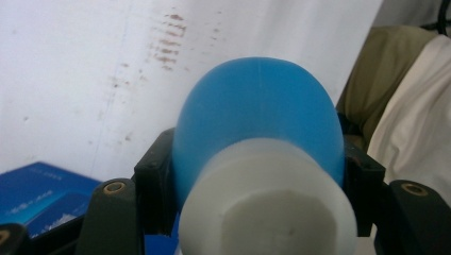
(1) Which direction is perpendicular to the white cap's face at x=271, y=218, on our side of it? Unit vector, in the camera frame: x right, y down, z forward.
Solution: (0.00, 0.11, -0.99)
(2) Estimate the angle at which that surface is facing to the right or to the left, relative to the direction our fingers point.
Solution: 0 degrees
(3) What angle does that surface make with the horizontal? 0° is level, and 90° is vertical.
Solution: 5 degrees
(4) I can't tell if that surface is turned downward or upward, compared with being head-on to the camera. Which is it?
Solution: Downward
